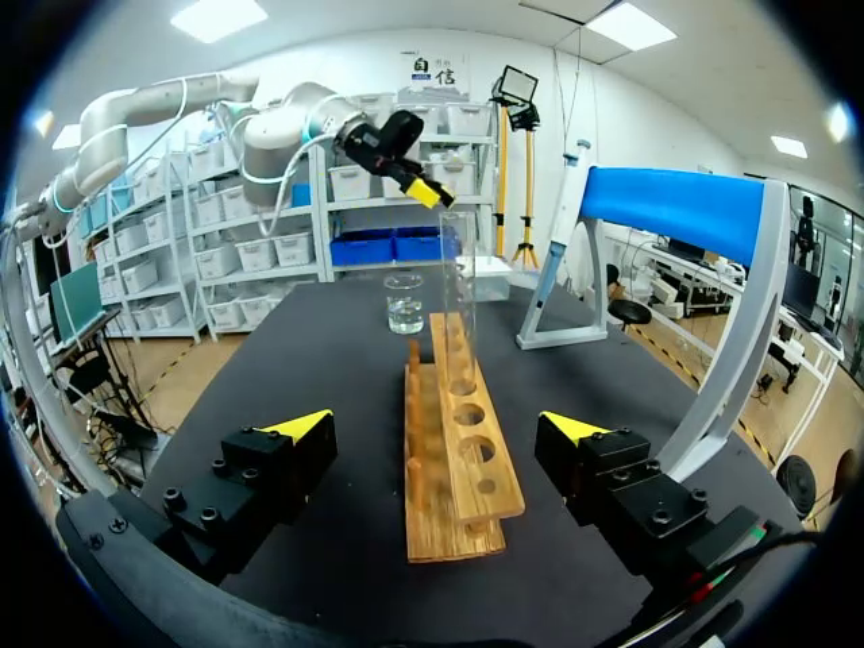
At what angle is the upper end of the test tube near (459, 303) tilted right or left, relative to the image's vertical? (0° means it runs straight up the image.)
1 degree left.
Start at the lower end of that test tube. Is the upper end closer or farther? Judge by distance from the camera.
Closer.
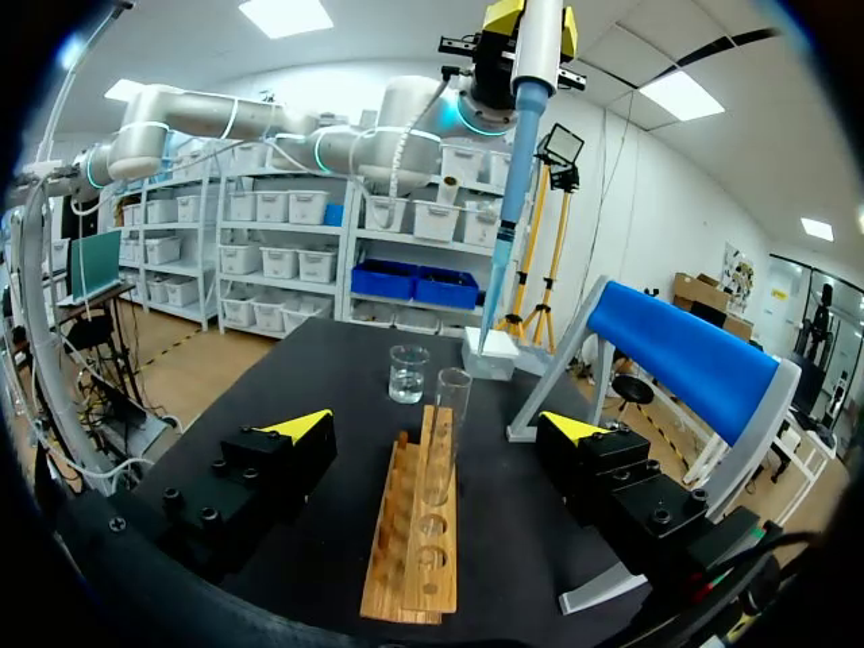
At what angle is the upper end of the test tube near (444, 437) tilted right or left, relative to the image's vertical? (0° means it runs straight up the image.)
9 degrees right.
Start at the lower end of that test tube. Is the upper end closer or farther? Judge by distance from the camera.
Closer.
